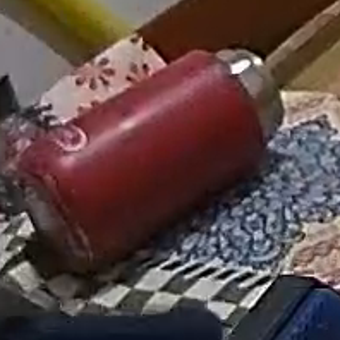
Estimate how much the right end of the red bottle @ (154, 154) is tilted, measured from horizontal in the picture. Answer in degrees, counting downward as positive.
-32
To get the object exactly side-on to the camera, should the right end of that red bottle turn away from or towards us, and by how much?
Turn it towards us by 23°.
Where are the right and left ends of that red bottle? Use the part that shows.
(273, 80) and (37, 229)
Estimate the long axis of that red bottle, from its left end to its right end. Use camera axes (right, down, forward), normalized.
(0.78, -0.48, 0.40)
